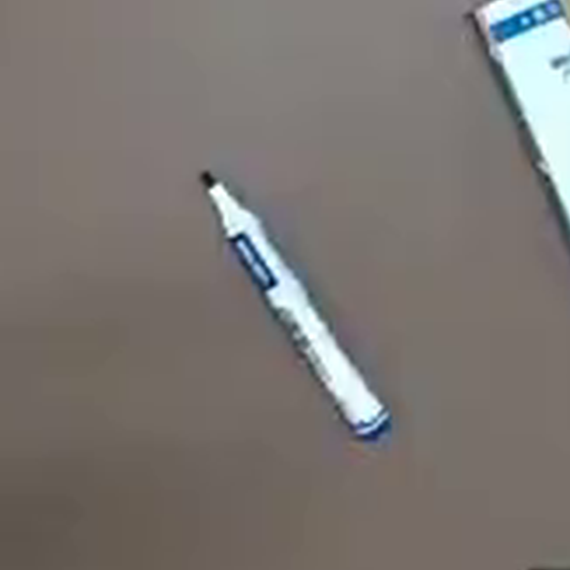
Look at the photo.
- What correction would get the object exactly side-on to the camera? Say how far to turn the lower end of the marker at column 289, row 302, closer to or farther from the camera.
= turn it closer to the camera by 7°
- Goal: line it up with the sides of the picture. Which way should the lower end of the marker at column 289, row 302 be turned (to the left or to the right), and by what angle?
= turn it left by 33°
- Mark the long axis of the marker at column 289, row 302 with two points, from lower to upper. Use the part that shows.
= column 377, row 436 and column 204, row 173
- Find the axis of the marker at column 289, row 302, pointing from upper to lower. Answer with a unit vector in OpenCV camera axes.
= x=0.55, y=0.83, z=0.11
